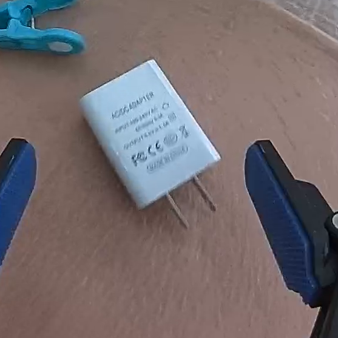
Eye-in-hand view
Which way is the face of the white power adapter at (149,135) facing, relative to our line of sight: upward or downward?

upward

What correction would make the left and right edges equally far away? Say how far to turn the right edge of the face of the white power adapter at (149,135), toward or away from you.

turn it toward me by 4°

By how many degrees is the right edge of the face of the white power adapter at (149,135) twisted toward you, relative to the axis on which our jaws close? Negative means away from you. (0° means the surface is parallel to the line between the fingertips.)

-3

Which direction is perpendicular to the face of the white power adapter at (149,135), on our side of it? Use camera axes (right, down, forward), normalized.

x=0.12, y=-0.11, z=-0.99

